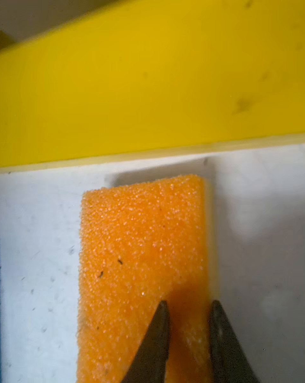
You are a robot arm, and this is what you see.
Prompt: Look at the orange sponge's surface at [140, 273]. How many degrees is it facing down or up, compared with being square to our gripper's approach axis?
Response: Up by 38 degrees.

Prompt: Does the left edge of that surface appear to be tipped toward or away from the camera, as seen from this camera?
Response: Away from the camera.

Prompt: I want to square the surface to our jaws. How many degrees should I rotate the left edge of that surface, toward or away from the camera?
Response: Turn it toward the camera by 19 degrees.

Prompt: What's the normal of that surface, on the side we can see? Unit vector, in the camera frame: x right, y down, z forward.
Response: [-0.47, -0.18, -0.86]

